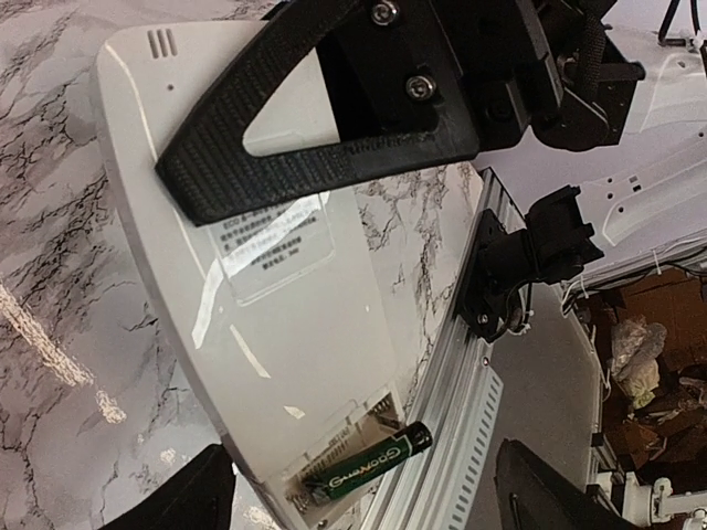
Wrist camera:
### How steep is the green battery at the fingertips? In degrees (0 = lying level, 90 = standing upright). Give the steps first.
Ends: left (310, 495); right (428, 429)
Axis, right to left (right, down, forward): (-0.85, 0.28, -0.45)
Up: (0.63, -0.32, -0.70)
Result: 18°.

